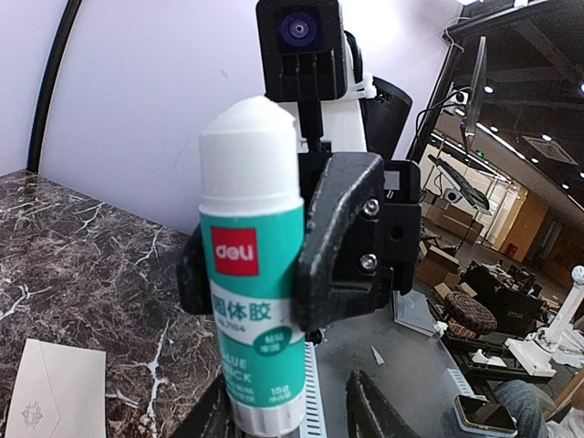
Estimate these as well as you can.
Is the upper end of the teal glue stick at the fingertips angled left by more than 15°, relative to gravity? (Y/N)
Y
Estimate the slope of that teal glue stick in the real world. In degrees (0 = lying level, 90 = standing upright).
66°
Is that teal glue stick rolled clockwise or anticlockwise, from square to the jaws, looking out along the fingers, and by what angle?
anticlockwise by 1°
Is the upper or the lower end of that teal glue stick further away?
the lower end
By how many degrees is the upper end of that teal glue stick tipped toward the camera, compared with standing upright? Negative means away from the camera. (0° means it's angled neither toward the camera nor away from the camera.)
-3
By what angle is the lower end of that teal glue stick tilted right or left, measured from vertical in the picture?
right by 4°
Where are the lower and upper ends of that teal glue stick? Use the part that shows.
x=268, y=437 and x=243, y=97
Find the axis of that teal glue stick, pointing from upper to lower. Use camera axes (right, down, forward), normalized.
x=0.03, y=0.98, z=0.21
